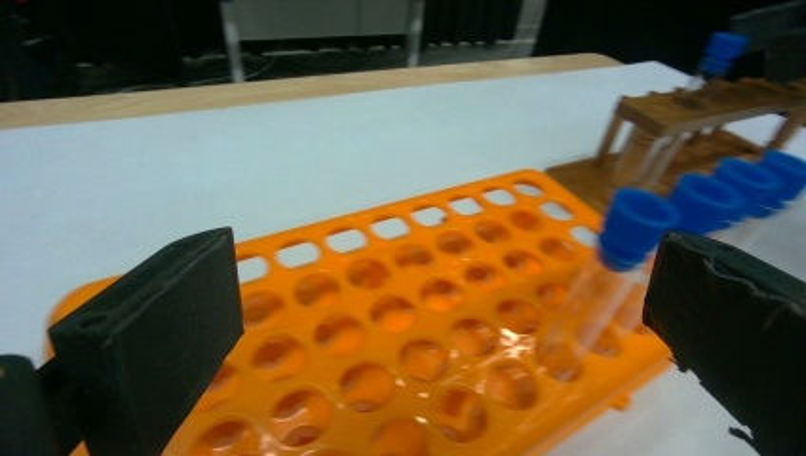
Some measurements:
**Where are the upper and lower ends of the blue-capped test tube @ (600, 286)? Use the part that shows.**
(654, 195) and (549, 374)

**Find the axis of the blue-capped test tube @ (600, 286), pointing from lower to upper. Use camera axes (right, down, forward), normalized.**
(0.00, -0.70, -0.72)

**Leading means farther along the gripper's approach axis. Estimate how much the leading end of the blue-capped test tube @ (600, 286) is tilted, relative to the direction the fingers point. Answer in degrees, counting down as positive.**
62

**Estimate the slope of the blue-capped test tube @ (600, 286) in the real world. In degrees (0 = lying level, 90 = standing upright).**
83°

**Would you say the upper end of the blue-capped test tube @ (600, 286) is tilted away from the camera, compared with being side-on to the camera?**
no

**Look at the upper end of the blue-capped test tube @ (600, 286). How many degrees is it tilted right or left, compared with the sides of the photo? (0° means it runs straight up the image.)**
right by 30°

